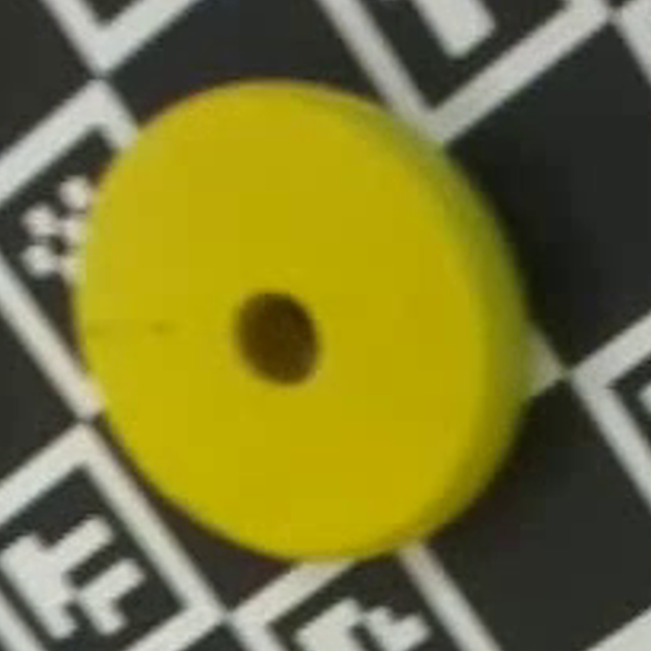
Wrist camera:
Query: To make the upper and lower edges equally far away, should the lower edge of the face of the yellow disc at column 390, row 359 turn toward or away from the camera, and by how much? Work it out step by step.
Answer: Normal (right, down, forward): x=-0.39, y=0.03, z=-0.92
Result: Turn it toward the camera by 3°
